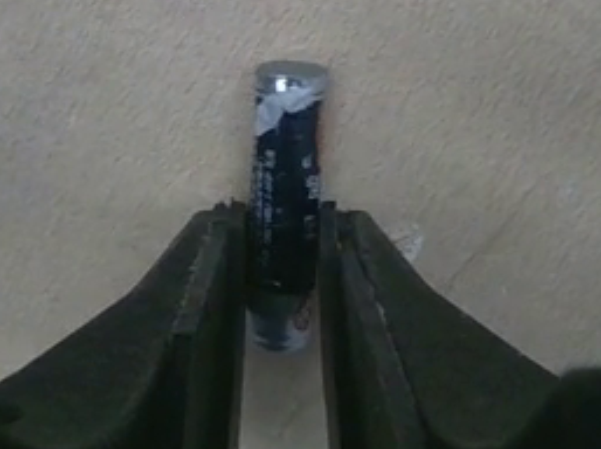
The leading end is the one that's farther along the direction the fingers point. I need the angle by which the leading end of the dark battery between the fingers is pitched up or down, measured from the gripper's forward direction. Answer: 54 deg up.
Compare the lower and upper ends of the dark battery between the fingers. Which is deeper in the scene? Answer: The lower end.
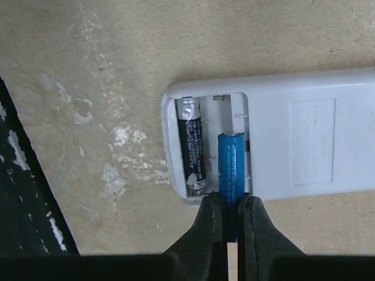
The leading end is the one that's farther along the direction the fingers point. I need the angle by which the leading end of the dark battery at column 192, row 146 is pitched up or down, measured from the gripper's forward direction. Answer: 66 deg up.
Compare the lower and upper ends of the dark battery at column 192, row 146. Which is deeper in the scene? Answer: The lower end.
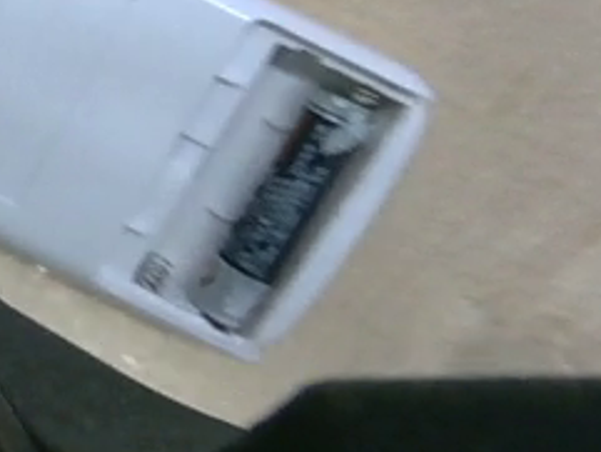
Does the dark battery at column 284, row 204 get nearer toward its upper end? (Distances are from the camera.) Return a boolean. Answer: True
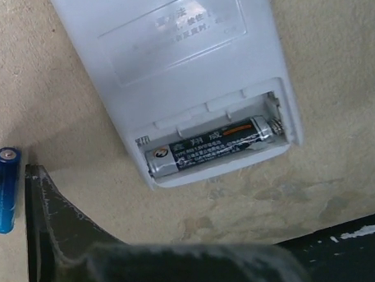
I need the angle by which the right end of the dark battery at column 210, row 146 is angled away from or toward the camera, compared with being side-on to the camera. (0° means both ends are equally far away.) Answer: 4 deg away from the camera.
